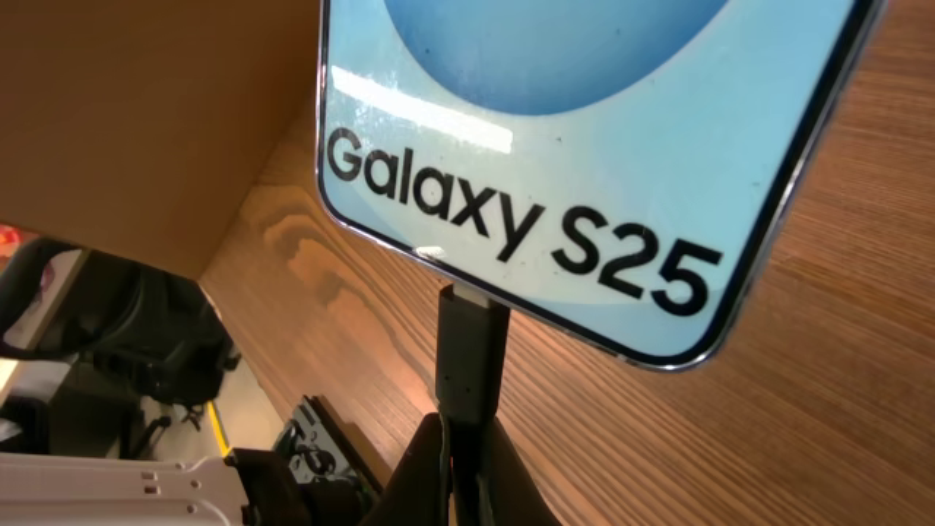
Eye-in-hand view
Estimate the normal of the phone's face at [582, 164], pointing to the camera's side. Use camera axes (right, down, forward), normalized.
[-0.53, 0.19, -0.83]
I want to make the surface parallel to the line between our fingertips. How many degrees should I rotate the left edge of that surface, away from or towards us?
turn it towards us by 32 degrees
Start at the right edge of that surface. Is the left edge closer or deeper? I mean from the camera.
deeper
